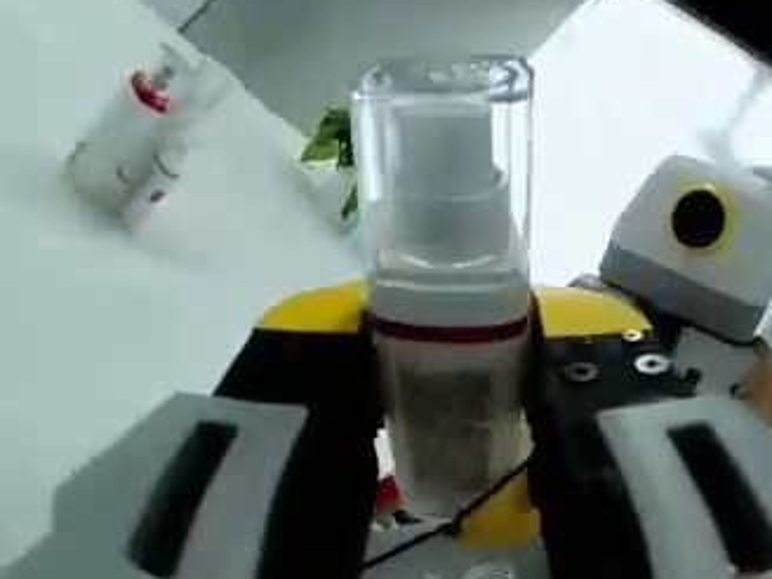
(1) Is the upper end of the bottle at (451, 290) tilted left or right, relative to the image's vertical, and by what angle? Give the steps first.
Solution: Ends: upper (445, 57); lower (458, 516)
Result: 2° left.
